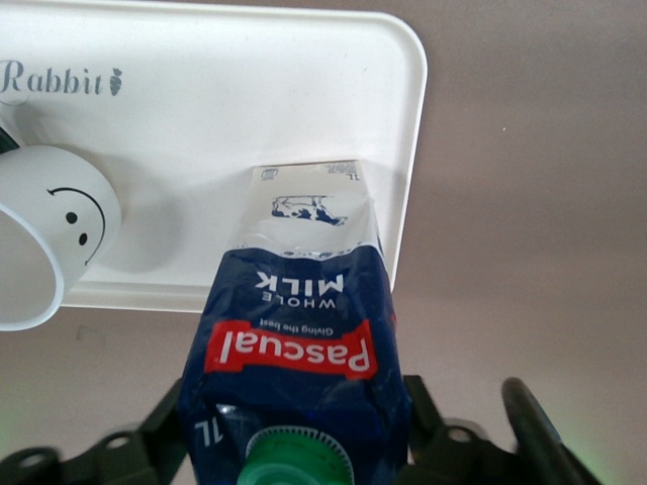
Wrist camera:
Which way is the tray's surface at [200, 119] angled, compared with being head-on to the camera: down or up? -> down
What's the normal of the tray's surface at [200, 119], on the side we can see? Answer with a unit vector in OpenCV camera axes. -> x=-0.01, y=0.49, z=-0.87
